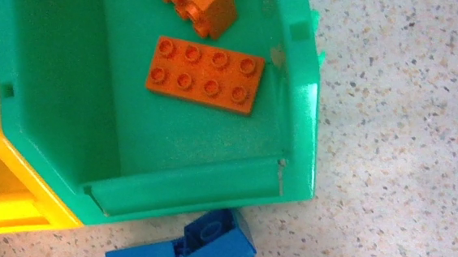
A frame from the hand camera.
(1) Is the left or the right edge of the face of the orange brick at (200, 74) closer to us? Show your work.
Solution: Normal (right, down, forward): (-0.13, -0.21, -0.97)
Result: Right.
